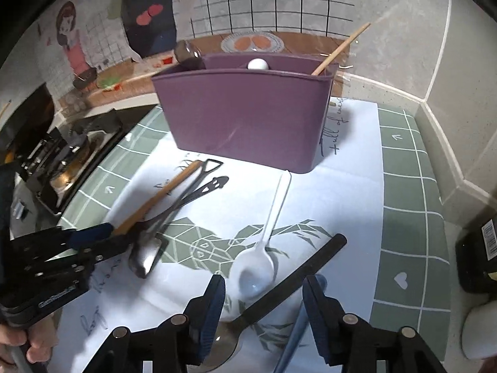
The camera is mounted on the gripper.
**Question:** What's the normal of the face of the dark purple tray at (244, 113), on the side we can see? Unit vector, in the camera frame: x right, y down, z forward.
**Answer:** [-0.39, 0.72, -0.58]

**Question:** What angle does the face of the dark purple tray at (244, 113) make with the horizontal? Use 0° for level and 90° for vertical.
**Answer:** 89 degrees.

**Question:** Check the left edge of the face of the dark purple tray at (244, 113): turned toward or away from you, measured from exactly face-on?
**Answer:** Away from me.

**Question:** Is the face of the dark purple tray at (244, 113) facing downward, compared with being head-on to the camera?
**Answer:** Yes.

